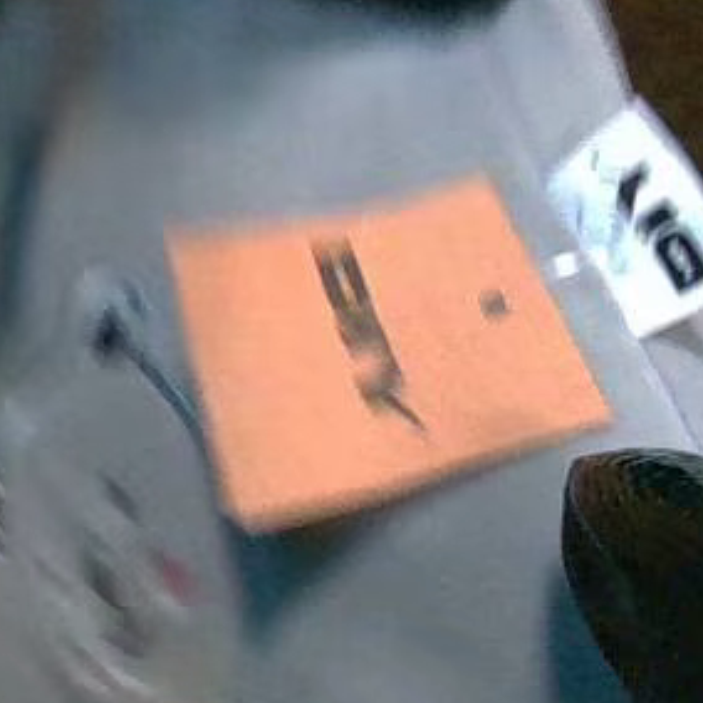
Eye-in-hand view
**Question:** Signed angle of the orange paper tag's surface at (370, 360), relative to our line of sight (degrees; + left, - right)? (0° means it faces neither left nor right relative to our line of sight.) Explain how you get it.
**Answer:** Normal (right, down, forward): [-0.05, -0.59, -0.81]
Result: 2

